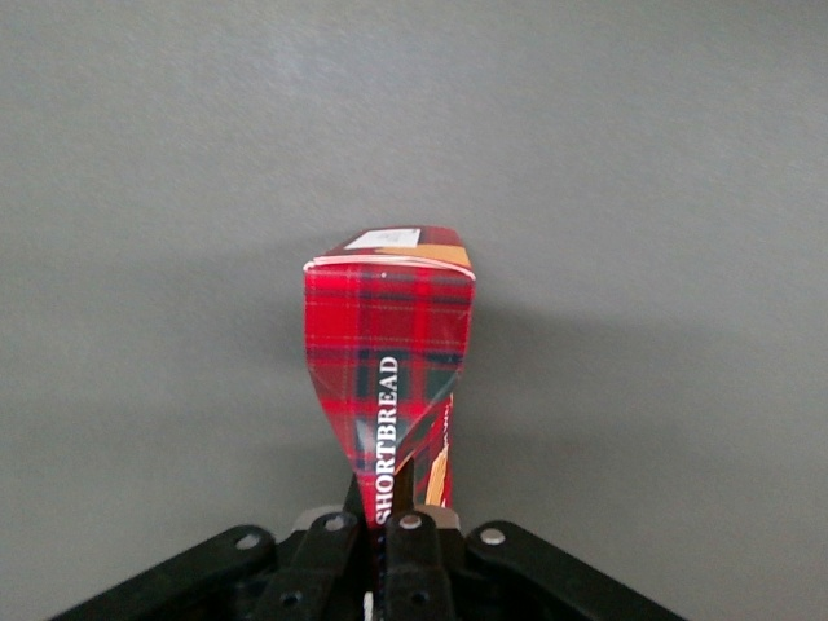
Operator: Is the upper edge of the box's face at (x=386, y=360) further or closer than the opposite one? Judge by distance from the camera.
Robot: Closer
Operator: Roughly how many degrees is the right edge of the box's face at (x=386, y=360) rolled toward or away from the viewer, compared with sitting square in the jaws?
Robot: 2° away from the viewer
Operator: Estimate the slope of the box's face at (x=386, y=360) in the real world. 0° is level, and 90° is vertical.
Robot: 6°
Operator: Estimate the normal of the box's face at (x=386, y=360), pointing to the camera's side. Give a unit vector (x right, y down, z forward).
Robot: x=0.03, y=0.08, z=-1.00
